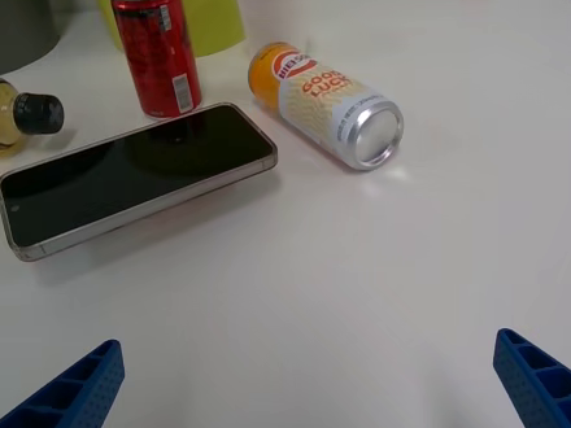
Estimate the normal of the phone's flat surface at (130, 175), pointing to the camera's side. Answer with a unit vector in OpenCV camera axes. x=-0.10, y=-0.71, z=-0.69
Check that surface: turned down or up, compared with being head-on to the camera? Up
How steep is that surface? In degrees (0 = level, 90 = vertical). 3 degrees
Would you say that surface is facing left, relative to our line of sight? Yes
